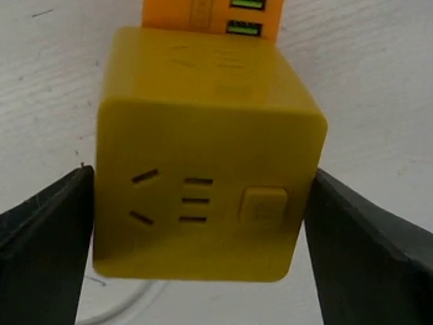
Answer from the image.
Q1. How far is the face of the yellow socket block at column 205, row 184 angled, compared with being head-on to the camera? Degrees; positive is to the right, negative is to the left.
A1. 4

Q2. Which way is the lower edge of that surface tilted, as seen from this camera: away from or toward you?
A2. away from me

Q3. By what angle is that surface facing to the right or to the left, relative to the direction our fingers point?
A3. to the right by 4 degrees

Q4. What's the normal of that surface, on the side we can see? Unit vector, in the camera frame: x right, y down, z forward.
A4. x=0.09, y=0.50, z=-0.86

